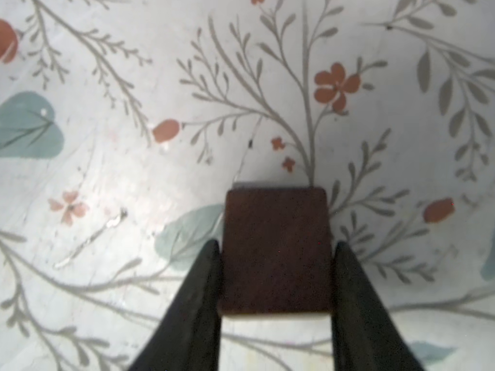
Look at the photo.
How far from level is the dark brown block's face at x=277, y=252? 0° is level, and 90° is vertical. 33 degrees
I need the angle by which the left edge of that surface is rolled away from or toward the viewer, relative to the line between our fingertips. 1 degree toward
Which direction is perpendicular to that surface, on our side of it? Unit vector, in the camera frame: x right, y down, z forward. x=-0.07, y=-0.14, z=-0.99
